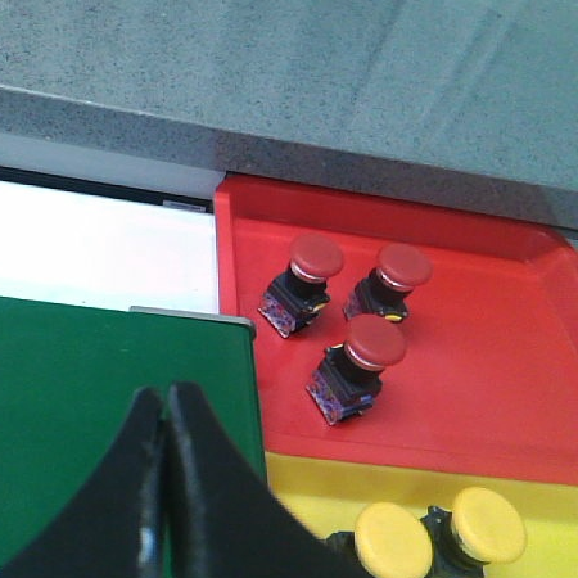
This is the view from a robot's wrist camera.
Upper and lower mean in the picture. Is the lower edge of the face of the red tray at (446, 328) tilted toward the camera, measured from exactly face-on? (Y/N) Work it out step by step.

Normal (right, down, forward): (0.33, -0.64, -0.69)
Result: Y

